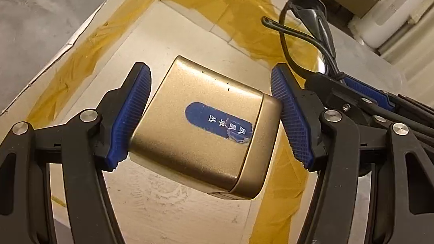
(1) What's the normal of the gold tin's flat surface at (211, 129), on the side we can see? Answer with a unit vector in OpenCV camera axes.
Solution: (0.23, -0.29, -0.93)
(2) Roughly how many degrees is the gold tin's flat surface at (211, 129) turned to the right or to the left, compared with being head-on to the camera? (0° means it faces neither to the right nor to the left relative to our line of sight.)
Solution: 13 deg to the right
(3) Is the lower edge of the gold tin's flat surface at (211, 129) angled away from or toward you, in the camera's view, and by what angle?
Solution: 16 deg toward me
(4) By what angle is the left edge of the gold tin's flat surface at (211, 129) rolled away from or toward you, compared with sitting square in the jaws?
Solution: 11 deg toward me
